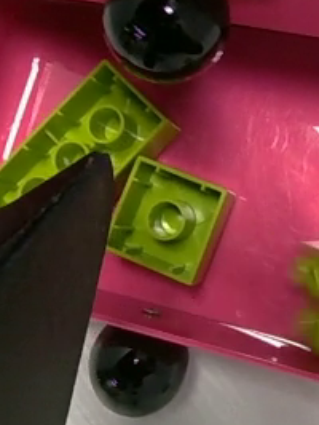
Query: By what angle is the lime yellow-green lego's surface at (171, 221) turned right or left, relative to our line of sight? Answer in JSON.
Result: {"direction": "left", "degrees": 5}
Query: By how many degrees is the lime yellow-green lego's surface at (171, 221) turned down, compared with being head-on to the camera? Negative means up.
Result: -5
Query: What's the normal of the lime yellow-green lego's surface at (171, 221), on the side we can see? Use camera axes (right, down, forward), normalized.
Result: (-0.11, -0.11, -0.99)
